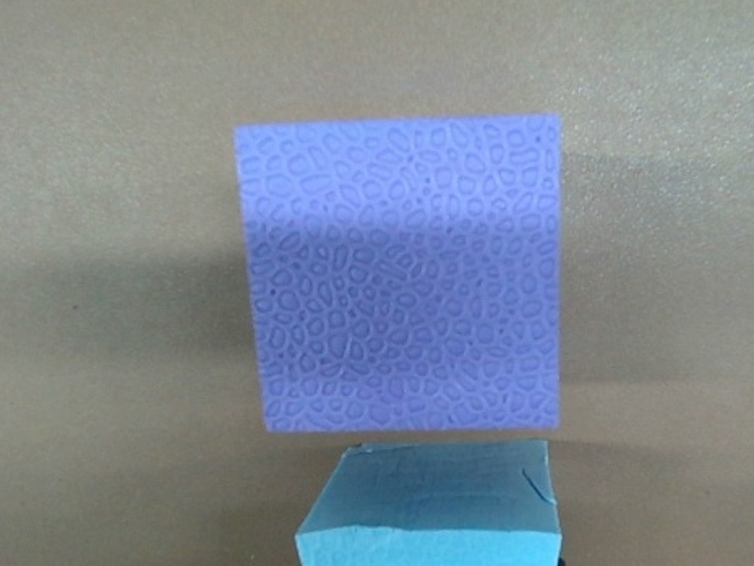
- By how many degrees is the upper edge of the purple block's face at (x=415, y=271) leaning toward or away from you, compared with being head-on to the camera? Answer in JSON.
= {"direction": "toward", "degrees": 7}
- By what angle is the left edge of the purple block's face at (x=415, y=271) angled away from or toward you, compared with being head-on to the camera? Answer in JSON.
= {"direction": "away", "degrees": 7}
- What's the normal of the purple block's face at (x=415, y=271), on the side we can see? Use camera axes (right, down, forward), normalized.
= [-0.17, 0.13, -0.98]
